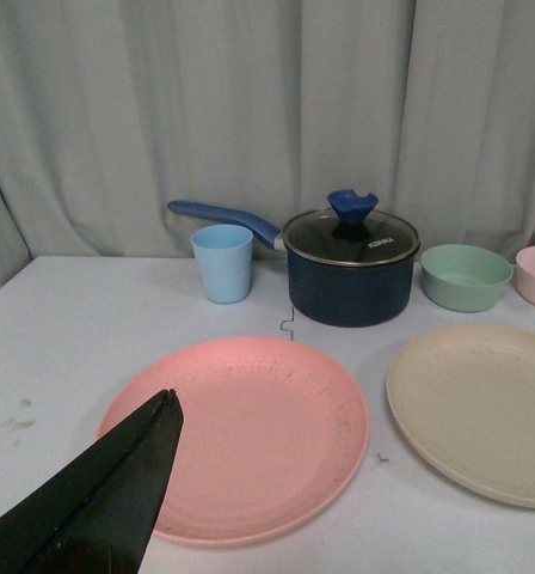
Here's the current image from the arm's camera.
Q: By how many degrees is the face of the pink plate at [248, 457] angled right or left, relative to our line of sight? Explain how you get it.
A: Normal (right, down, forward): (-0.06, -0.87, -0.49)
Result: 7° left
